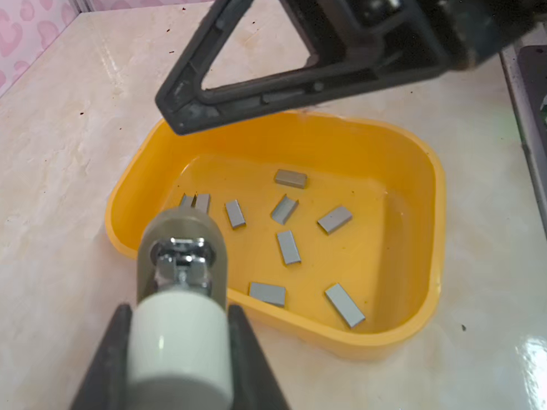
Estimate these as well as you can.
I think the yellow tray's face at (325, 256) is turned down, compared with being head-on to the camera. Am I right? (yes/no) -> no
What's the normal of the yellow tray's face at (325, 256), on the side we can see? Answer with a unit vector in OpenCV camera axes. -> (-0.11, -0.56, -0.82)
